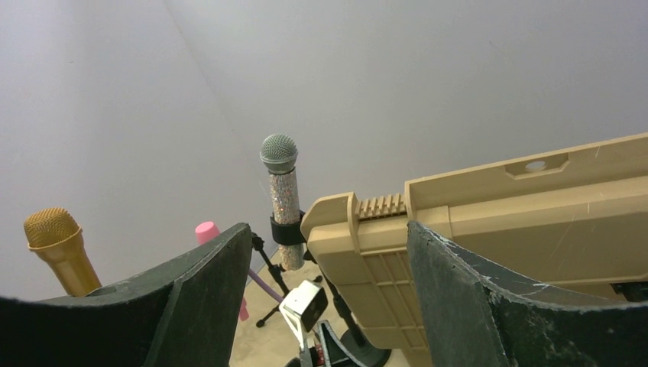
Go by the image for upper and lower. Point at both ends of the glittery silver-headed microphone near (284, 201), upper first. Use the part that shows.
(277, 133) and (292, 270)
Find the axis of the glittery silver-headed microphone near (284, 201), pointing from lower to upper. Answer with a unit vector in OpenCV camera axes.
(-0.04, -0.89, -0.46)
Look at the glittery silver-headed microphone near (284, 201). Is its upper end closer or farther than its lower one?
Closer
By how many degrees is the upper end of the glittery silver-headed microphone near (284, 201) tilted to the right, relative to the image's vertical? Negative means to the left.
-7
